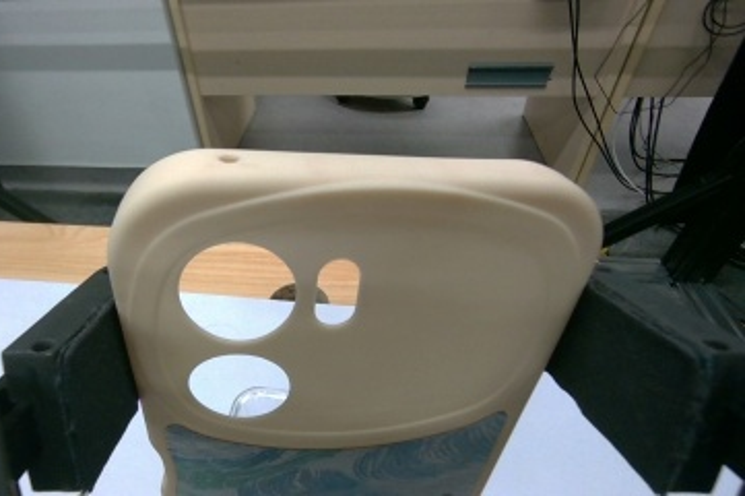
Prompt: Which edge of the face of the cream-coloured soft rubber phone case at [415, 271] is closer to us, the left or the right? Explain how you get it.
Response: Normal (right, down, forward): [0.19, 0.47, -0.86]
Result: The left edge.

